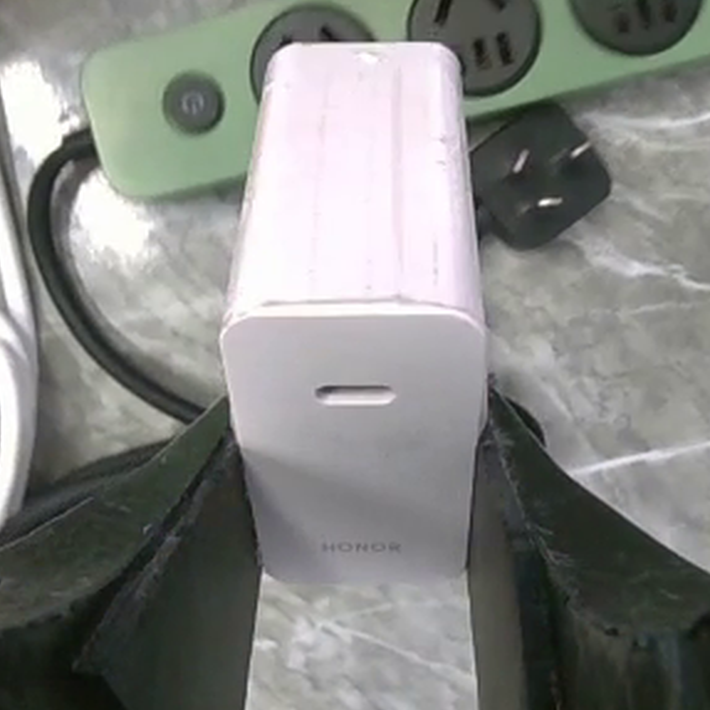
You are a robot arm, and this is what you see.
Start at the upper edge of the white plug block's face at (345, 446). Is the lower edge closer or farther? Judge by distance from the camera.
Farther.
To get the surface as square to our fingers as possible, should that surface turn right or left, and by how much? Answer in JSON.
{"turn": "left", "degrees": 1}
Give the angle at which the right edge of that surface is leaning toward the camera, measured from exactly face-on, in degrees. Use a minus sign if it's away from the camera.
3
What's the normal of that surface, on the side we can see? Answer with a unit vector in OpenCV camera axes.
x=-0.03, y=0.70, z=-0.72
